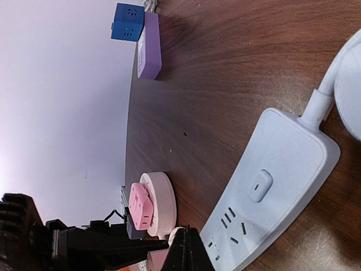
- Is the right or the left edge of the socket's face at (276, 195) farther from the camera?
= left
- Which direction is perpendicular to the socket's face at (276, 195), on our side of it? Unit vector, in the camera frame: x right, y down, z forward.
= x=-0.90, y=-0.03, z=-0.43
